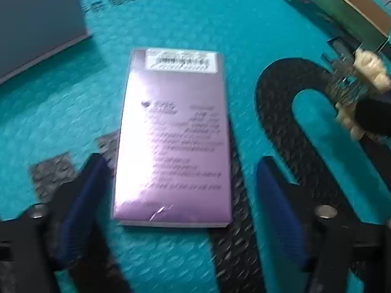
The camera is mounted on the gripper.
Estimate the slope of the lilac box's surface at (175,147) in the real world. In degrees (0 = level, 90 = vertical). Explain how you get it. Normal (right, down, forward): x=0.15, y=-0.31, z=-0.94
Up: x=0.16, y=-0.32, z=-0.93
Result: 1 deg
